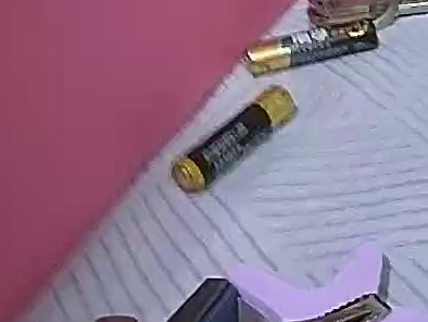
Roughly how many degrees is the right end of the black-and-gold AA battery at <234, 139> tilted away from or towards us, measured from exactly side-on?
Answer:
away by 38 degrees
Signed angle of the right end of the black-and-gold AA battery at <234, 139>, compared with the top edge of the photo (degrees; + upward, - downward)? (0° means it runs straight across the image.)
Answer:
39
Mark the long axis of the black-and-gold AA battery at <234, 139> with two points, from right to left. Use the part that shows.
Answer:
<289, 94> and <178, 185>
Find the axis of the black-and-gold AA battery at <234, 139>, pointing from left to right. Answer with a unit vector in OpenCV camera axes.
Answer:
(0.63, -0.52, 0.58)
